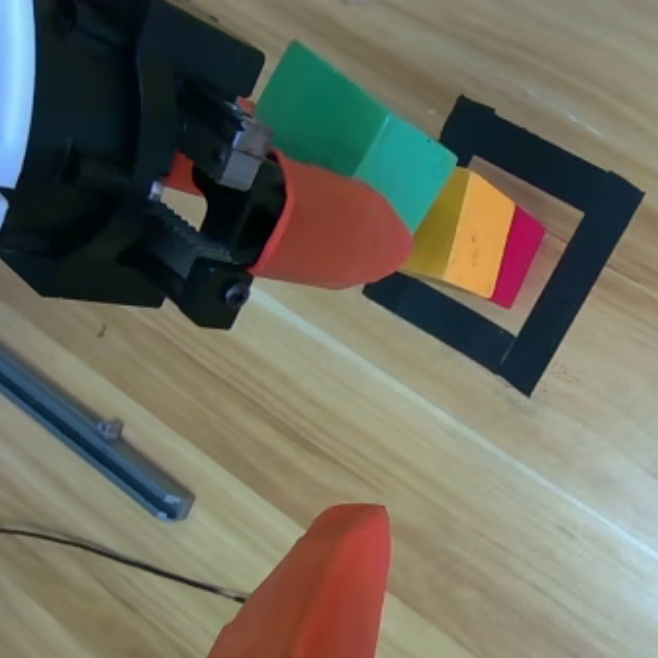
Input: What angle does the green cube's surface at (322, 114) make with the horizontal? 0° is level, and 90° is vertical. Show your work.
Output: Normal (right, down, forward): [-0.59, -0.12, -0.80]
Up: [-0.58, -0.12, -0.81]
Result: 1 degree
